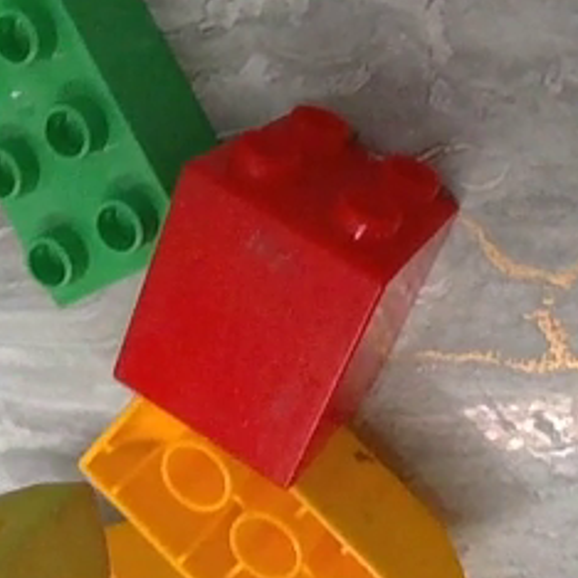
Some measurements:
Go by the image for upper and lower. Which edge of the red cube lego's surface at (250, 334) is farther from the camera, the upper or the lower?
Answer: the lower edge
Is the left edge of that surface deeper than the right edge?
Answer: yep
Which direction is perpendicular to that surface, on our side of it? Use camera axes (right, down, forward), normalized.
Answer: [-0.43, 0.38, -0.82]
